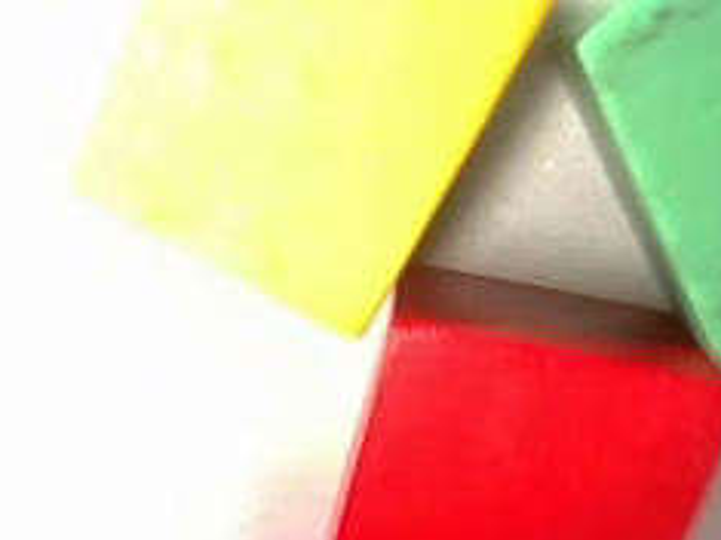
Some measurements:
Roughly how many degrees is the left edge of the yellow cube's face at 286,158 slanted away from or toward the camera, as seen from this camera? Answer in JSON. {"direction": "away", "degrees": 6}
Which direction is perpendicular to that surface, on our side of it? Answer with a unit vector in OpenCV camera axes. [-0.05, 0.14, -0.99]
